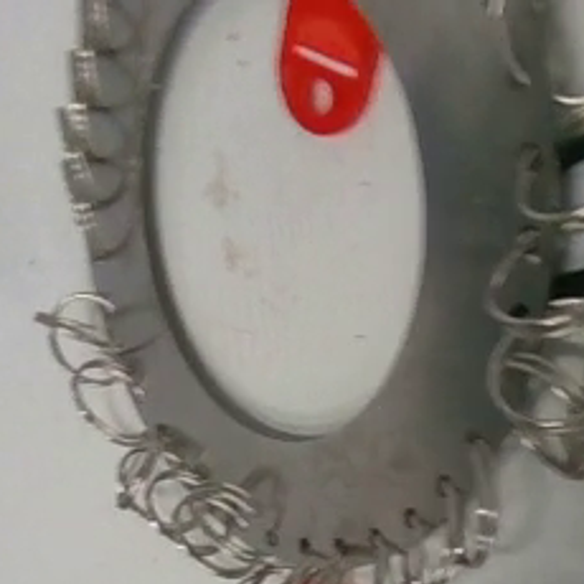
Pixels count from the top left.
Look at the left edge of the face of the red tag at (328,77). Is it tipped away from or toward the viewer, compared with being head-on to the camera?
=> away
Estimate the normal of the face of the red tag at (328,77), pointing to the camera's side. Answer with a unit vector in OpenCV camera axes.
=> x=-0.74, y=0.12, z=-0.67
